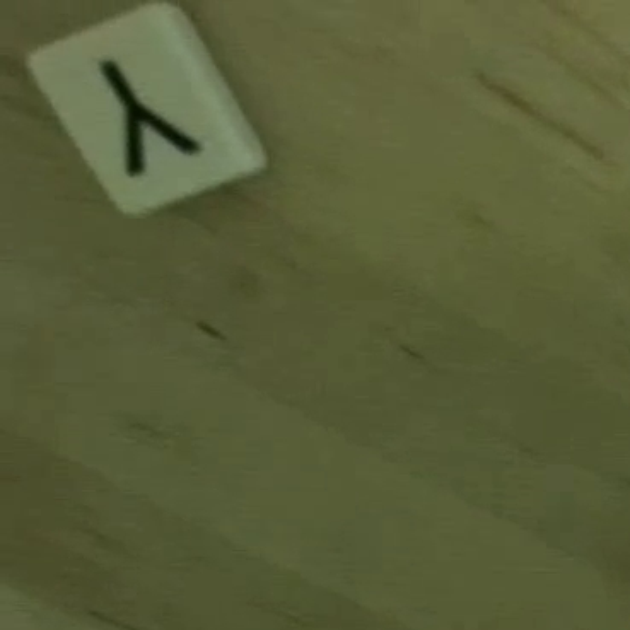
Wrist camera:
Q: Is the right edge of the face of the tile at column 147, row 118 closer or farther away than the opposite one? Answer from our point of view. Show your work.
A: Normal (right, down, forward): [-0.50, 0.20, -0.84]
Result: closer
